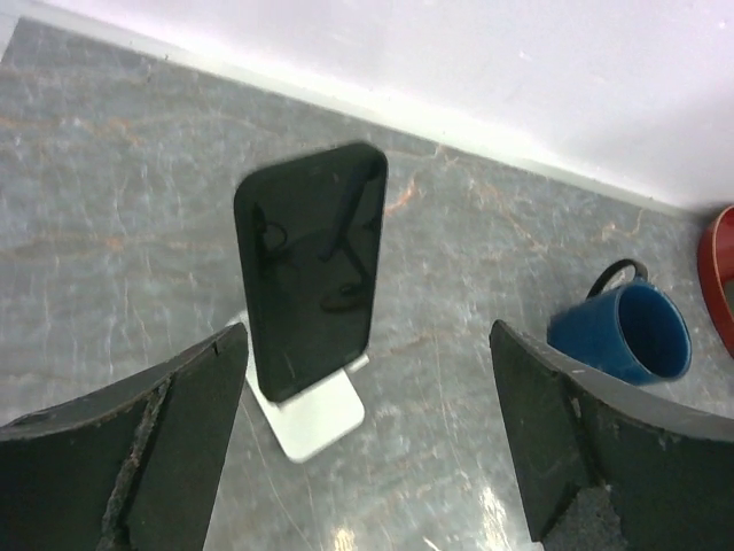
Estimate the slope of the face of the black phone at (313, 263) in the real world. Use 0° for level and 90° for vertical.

58 degrees

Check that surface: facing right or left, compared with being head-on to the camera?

Right

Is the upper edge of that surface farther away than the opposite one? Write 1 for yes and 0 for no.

0

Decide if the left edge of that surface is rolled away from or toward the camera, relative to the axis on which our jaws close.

Toward

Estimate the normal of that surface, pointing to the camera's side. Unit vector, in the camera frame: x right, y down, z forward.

[0.59, 0.55, -0.59]

